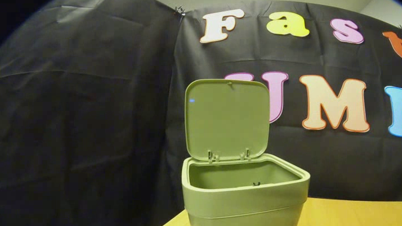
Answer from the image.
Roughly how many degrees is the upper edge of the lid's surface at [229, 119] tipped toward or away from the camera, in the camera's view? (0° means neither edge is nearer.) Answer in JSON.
{"direction": "toward", "degrees": 4}

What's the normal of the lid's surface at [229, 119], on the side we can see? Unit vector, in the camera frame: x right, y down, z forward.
(0.04, 0.01, -1.00)

